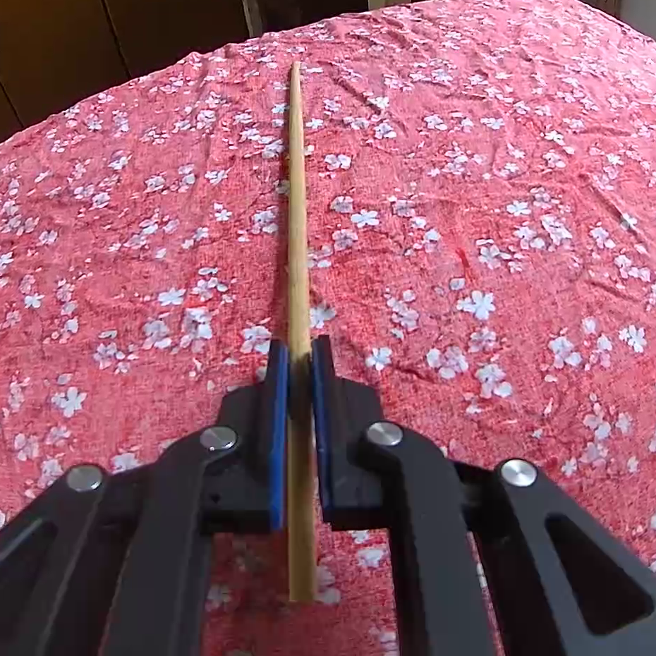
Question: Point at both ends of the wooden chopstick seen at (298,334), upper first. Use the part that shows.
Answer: (295,61) and (302,602)

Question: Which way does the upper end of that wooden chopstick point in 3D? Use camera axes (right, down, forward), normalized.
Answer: (-0.05, -0.87, 0.48)

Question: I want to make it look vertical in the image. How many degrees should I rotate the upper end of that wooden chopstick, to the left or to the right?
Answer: turn it to the right by 1°

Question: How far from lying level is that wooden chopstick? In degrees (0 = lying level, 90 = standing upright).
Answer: 0°

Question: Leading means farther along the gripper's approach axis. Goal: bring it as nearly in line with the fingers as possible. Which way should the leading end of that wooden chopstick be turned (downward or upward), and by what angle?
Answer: turn it downward by 35°

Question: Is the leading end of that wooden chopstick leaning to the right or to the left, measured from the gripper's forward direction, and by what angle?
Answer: to the left by 1°

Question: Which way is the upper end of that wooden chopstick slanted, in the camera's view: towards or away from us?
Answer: away from us

